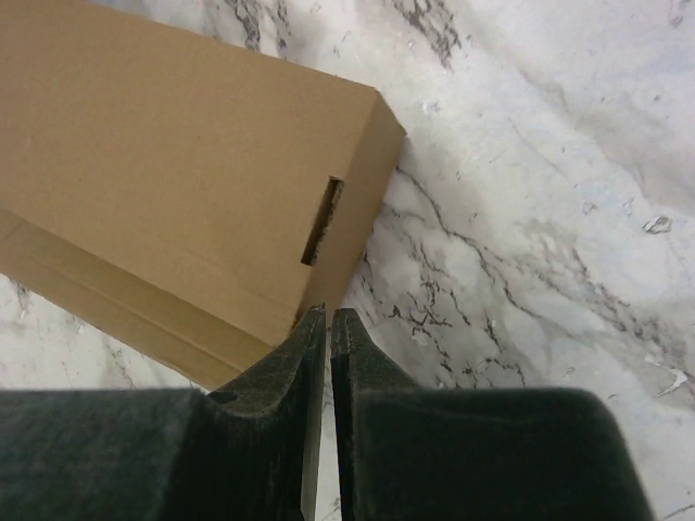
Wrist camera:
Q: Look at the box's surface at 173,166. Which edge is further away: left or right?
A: the left edge
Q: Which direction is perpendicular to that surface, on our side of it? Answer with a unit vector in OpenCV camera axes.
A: (-0.25, -0.02, -0.97)
